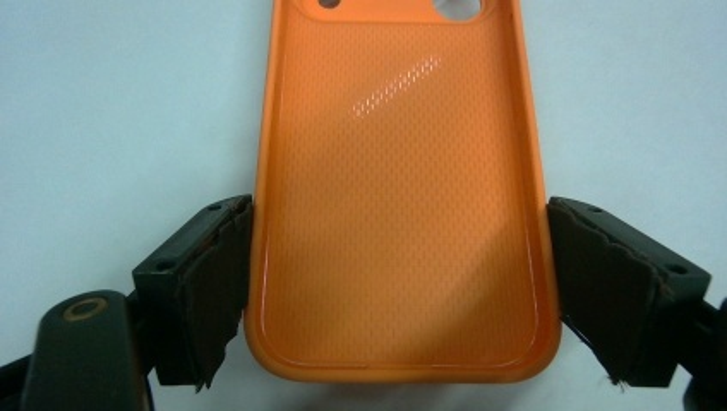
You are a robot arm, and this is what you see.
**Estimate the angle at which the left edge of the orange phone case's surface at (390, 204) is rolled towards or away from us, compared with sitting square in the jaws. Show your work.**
Normal (right, down, forward): [-0.03, -0.28, -0.96]
Line between the fingertips: [1.00, 0.00, 0.00]
Result: away from us by 2°

